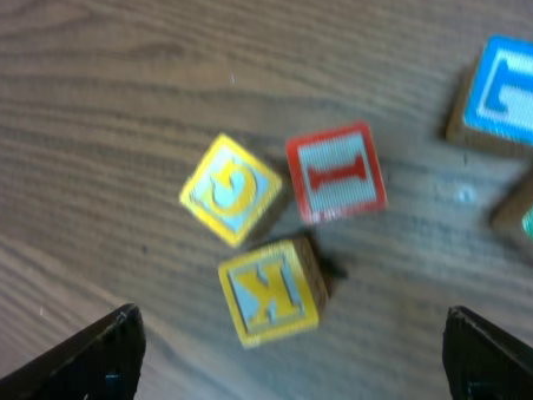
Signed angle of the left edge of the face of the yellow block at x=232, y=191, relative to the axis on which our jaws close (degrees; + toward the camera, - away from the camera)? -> -11
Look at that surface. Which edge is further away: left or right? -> The left edge
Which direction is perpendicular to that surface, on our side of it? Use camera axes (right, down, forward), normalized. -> [-0.26, -0.02, -0.97]
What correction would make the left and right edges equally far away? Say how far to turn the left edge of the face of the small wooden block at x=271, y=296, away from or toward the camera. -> Turn it 14 degrees toward the camera
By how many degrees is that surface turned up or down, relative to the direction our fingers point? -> 27 degrees up
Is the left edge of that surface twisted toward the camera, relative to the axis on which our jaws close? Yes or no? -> No
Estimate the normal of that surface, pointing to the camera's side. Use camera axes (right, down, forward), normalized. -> [-0.25, -0.02, -0.97]
